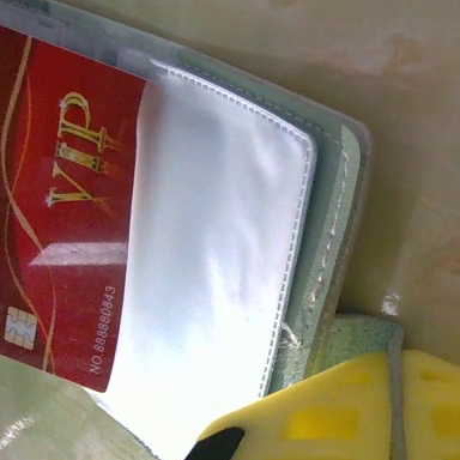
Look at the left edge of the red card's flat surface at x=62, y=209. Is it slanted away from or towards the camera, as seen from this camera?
Away
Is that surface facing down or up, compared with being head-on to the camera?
Down
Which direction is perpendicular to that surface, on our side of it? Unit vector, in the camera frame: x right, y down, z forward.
(-0.45, 0.32, -0.84)
